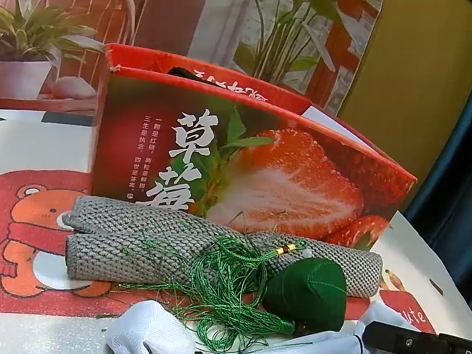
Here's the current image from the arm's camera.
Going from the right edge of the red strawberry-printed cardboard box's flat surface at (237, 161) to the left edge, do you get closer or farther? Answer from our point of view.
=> closer
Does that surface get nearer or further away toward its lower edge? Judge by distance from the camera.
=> further away
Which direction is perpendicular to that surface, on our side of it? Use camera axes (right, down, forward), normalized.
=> (0.32, 0.48, -0.82)
